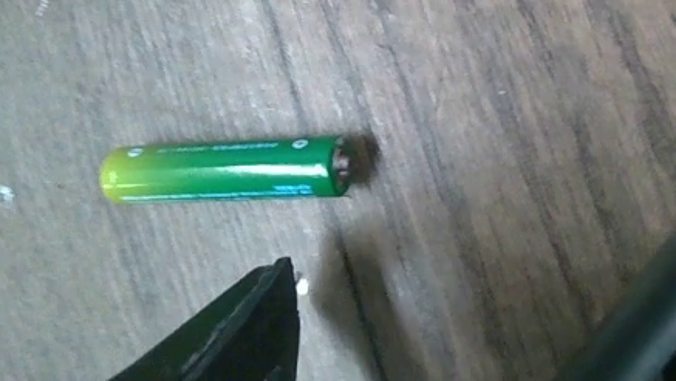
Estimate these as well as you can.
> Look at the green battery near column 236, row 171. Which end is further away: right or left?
left
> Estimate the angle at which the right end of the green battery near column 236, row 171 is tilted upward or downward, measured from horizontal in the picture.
2° up
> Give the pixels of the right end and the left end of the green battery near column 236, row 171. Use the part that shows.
column 353, row 167 and column 101, row 177
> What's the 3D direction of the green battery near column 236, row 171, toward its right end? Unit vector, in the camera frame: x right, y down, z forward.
x=0.91, y=-0.01, z=-0.41
